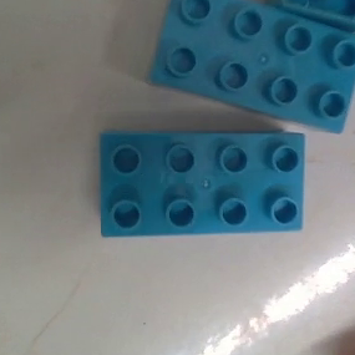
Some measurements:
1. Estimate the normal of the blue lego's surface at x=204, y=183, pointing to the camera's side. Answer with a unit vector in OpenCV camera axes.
x=0.11, y=0.13, z=-0.99
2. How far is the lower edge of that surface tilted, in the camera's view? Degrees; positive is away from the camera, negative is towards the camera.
8
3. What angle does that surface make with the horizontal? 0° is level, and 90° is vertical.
1 degree.
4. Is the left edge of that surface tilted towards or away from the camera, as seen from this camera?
Towards.
